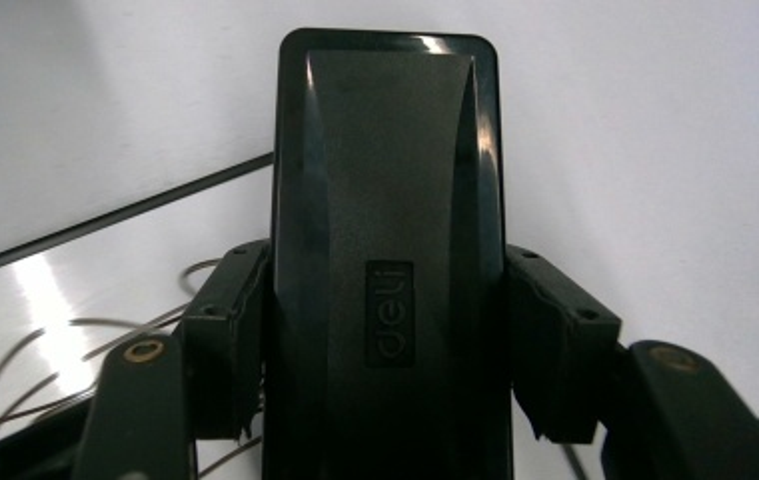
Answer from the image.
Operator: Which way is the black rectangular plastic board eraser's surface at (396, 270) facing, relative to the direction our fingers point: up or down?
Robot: up
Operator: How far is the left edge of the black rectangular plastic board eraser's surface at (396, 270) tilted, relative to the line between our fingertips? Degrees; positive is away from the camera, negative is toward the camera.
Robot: -1
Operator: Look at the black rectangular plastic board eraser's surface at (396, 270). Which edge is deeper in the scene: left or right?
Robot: right
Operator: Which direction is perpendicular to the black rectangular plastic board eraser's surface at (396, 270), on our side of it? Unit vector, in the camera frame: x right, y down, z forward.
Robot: x=0.13, y=-0.12, z=-0.98
